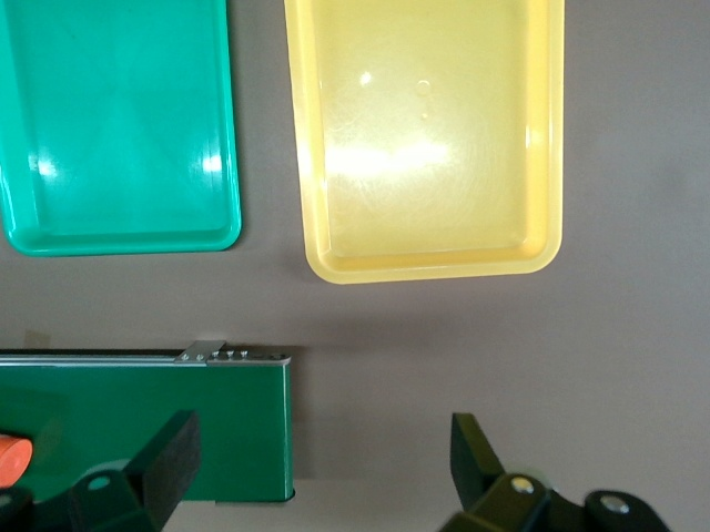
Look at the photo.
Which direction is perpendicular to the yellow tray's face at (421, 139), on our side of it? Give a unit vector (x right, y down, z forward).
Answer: [-0.02, 0.16, -0.99]
